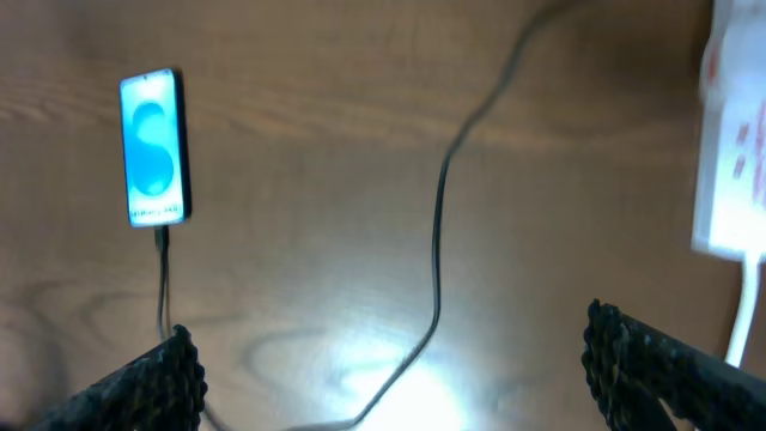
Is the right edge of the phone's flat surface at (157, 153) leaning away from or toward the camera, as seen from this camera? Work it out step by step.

Normal (right, down, forward): x=-0.27, y=0.01, z=-0.96
Result: toward the camera

